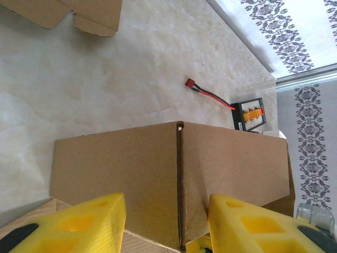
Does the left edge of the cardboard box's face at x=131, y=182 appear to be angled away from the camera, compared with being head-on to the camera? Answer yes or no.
yes
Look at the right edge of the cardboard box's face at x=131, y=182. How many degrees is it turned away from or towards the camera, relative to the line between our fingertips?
43° towards
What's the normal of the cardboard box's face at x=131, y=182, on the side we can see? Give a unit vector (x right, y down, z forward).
x=-0.68, y=-0.17, z=-0.72
